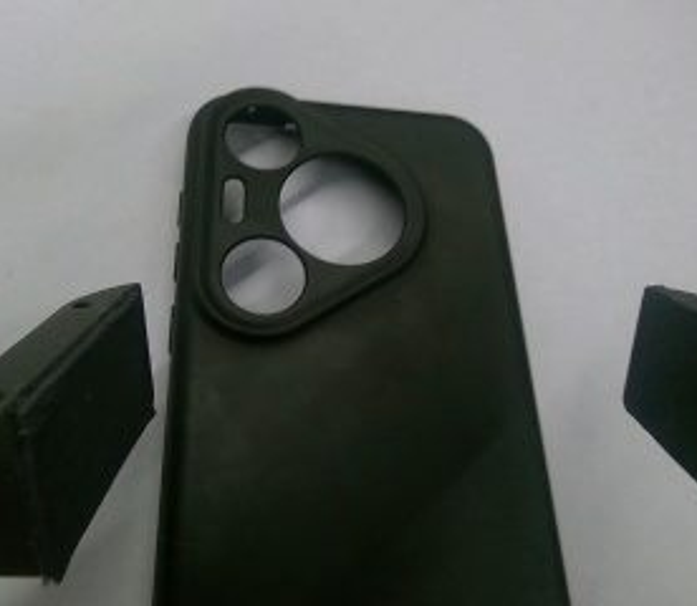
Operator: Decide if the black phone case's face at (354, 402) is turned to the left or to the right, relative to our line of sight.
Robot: to the right
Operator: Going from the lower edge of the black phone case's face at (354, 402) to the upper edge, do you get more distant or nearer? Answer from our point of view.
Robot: more distant
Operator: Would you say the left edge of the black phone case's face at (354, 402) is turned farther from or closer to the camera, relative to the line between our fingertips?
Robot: closer to the camera
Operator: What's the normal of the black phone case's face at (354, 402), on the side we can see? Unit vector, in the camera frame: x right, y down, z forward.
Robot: (0.20, -0.36, -0.91)
